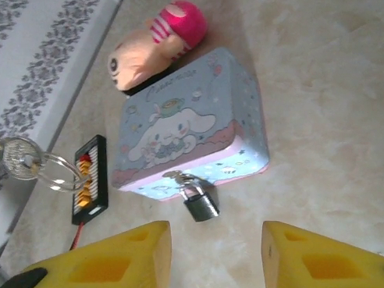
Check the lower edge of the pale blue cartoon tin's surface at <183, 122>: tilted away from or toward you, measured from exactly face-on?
toward

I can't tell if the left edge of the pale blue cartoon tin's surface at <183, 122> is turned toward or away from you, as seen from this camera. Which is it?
away

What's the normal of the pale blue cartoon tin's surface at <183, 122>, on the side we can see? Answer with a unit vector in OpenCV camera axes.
x=-0.64, y=-0.36, z=-0.68

